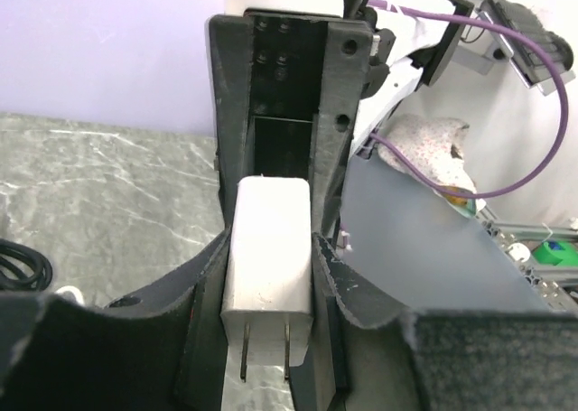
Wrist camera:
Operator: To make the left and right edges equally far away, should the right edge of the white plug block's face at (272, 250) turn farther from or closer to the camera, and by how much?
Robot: turn it closer to the camera by 3°
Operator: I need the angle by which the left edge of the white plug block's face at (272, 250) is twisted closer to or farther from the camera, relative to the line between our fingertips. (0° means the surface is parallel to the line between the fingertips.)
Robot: closer by 4°
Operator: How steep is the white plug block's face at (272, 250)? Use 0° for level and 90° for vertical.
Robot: 15°
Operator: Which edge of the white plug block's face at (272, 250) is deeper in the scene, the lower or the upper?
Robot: upper
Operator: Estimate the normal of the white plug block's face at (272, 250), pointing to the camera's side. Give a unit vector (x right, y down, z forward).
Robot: (0.08, -0.65, -0.76)
